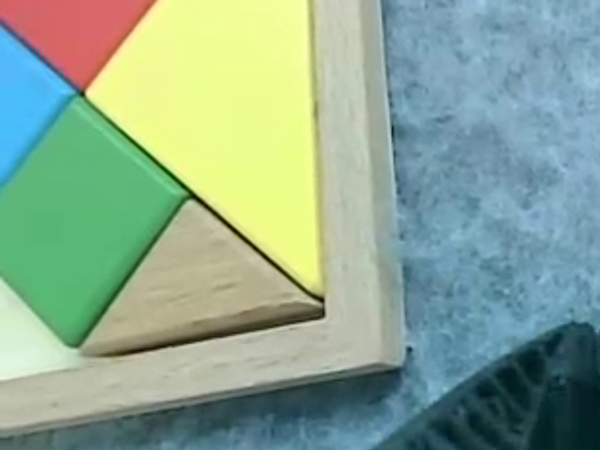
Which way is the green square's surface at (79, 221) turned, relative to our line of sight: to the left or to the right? left
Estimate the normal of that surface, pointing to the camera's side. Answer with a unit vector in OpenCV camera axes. x=-0.55, y=-0.19, z=-0.82
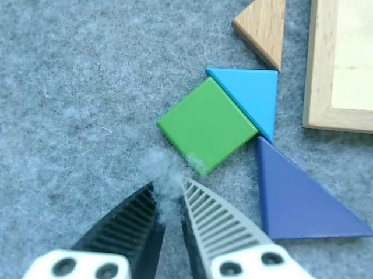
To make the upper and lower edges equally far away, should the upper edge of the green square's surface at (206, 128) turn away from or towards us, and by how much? turn it 8° towards us
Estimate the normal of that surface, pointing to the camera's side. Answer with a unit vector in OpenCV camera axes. x=-0.08, y=-0.09, z=-0.99
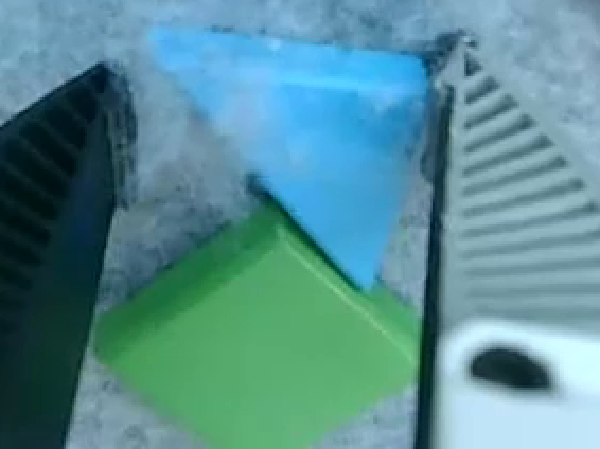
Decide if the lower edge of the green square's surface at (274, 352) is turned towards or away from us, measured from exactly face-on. away
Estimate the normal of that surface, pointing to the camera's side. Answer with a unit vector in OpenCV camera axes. x=0.03, y=0.70, z=-0.72
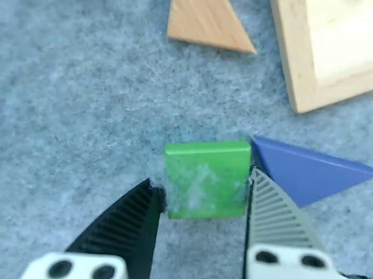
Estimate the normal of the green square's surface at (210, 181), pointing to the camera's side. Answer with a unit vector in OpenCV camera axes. x=0.02, y=0.36, z=-0.93
